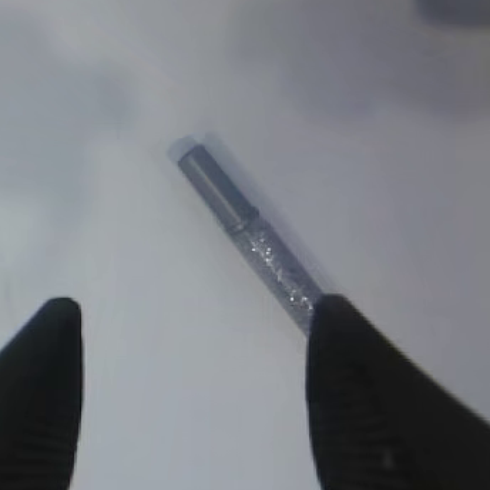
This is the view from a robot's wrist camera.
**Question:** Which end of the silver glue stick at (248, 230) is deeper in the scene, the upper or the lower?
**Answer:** lower

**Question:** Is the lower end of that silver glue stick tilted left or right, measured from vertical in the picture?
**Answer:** right

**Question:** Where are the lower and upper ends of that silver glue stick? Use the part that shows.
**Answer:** (320, 322) and (180, 143)

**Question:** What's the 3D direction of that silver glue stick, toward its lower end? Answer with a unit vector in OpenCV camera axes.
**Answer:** [0.60, 0.76, 0.26]

